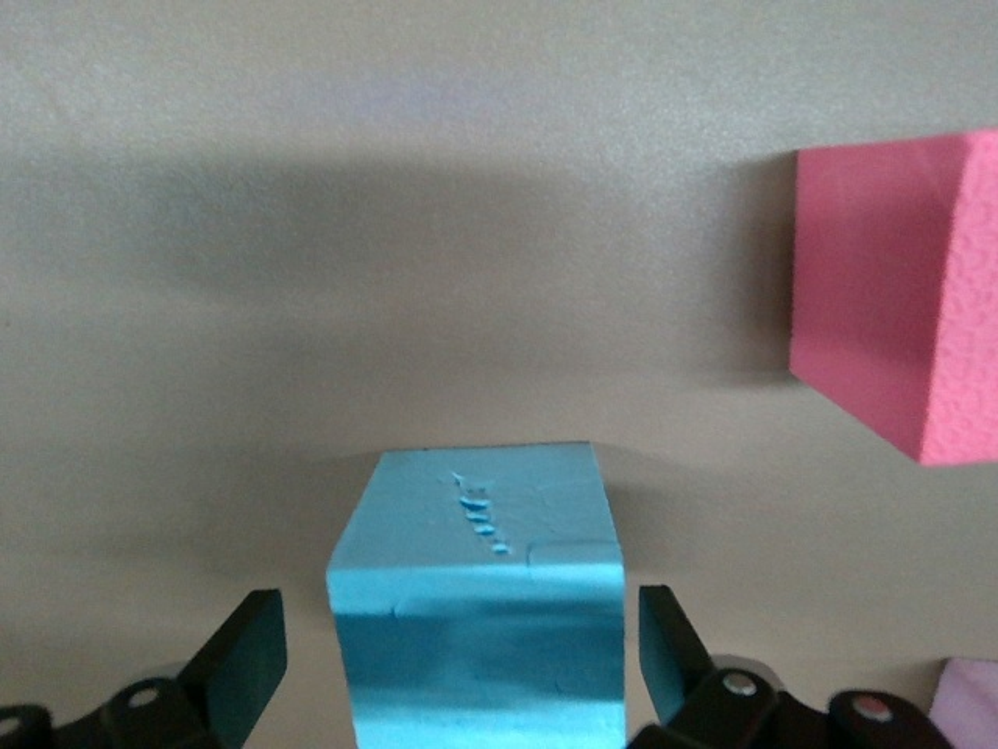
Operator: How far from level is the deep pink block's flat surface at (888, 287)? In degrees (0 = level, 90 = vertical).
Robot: 90 degrees
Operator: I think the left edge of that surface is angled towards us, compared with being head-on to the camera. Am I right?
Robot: no
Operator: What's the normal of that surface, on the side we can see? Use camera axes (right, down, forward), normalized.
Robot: [-1.00, 0.08, 0.05]
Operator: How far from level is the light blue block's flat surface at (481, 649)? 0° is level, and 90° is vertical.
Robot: 1 degree
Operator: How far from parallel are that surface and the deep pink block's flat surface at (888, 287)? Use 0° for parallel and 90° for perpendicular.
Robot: 90 degrees
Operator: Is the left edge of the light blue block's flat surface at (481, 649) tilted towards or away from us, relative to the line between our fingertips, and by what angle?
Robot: 2 degrees away from us
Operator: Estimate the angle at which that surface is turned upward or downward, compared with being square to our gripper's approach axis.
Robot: 10 degrees downward
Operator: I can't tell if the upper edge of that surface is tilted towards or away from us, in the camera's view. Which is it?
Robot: towards us
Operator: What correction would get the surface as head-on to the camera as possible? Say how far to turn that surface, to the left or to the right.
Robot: turn it 4 degrees to the right
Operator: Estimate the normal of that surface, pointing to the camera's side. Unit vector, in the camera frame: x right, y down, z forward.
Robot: [-0.03, 0.29, -0.96]
